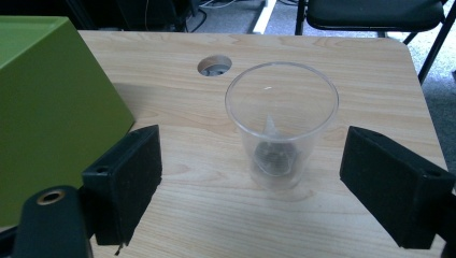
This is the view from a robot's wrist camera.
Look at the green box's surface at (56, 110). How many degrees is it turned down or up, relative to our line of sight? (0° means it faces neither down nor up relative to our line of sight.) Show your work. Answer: Normal (right, down, forward): x=0.96, y=0.14, z=-0.26
Result: 7° down
